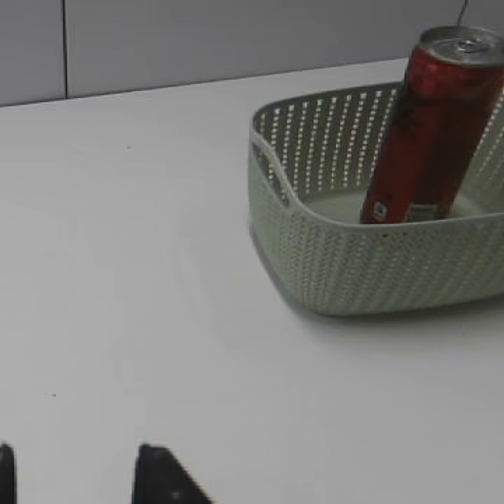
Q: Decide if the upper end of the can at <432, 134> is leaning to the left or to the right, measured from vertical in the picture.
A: Right
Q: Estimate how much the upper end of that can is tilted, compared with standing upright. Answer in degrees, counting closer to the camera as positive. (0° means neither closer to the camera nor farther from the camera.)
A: 5
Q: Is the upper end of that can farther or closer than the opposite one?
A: Closer
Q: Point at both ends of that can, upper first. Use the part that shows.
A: <473, 27> and <394, 231>
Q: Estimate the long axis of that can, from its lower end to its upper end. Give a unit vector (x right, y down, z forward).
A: x=0.12, y=-0.72, z=-0.68
